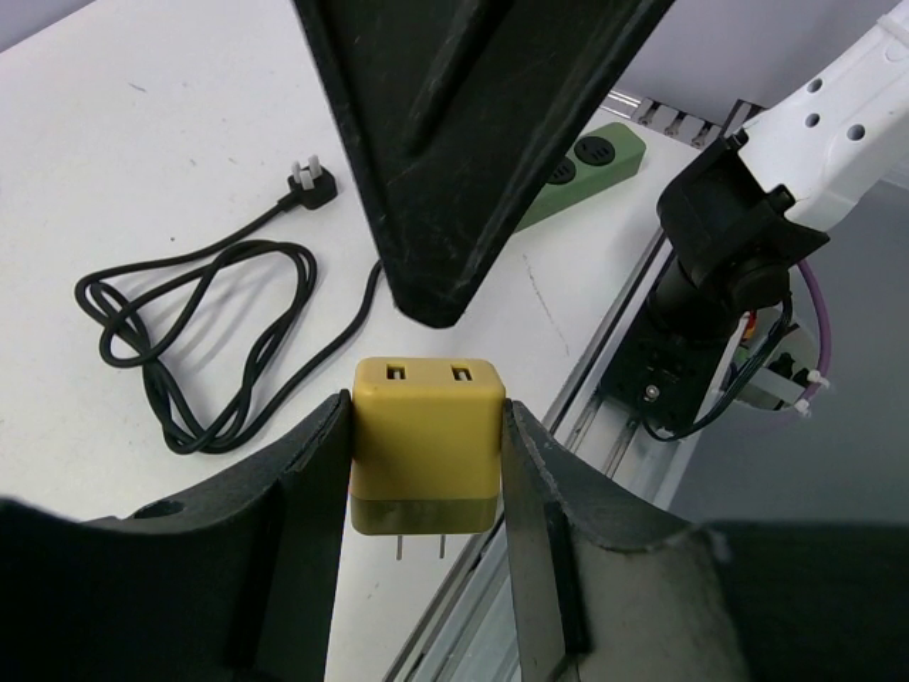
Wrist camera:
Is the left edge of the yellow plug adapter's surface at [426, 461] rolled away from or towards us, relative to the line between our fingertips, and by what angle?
5 degrees towards
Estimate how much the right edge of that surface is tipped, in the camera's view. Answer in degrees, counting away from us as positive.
3
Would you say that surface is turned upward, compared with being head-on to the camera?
No
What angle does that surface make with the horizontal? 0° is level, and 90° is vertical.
50 degrees
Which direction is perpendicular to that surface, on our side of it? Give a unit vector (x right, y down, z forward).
(0.09, 0.34, -0.94)
